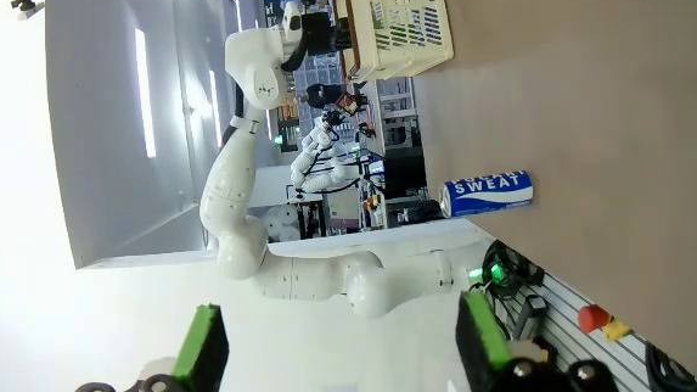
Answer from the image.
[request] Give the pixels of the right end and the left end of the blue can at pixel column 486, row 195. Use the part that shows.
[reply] column 532, row 186 and column 440, row 203
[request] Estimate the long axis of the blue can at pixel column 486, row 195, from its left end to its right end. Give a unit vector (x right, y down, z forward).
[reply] [0.99, -0.16, -0.06]
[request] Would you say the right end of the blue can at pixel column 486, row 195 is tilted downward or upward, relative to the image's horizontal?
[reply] upward
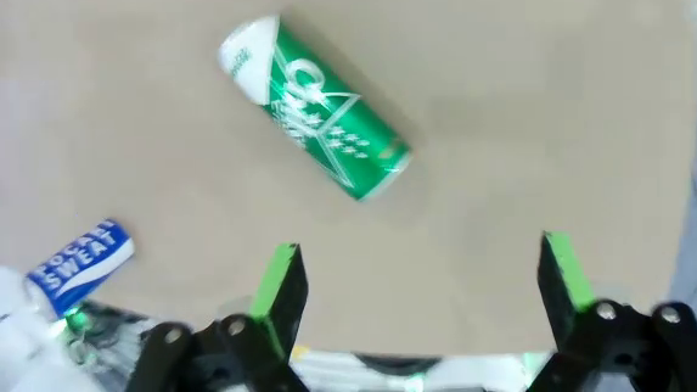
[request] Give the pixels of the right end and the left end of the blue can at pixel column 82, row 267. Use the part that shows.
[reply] column 126, row 231 and column 39, row 302
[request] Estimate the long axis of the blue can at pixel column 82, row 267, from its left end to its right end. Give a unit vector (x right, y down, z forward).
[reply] [0.32, -0.48, 0.82]
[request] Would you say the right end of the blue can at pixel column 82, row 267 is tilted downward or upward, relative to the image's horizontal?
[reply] upward
